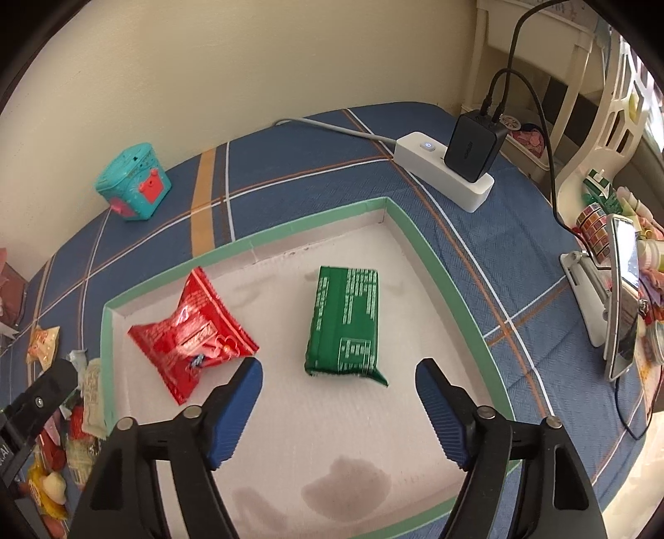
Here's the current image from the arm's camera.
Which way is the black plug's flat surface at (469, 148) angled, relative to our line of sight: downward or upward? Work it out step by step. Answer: Normal (right, down, forward): (-0.70, 0.63, -0.34)
Result: Down.
